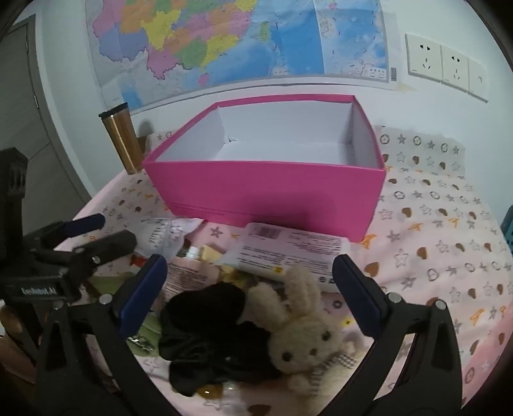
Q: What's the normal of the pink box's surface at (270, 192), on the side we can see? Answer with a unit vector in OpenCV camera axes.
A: x=-0.28, y=0.73, z=-0.62
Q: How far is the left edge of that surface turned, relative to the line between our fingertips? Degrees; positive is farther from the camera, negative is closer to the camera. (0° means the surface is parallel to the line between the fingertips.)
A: 18
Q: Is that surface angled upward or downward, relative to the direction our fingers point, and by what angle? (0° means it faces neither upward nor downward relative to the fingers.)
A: Down by 33 degrees.
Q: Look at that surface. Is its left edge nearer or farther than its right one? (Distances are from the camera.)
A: Farther.
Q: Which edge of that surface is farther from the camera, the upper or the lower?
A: Lower.
